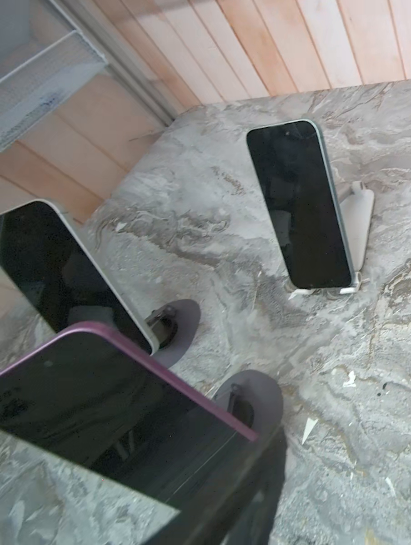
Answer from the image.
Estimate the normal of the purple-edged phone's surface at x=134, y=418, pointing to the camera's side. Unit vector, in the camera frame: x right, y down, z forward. [-0.13, 0.39, -0.91]
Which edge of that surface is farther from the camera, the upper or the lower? The lower edge
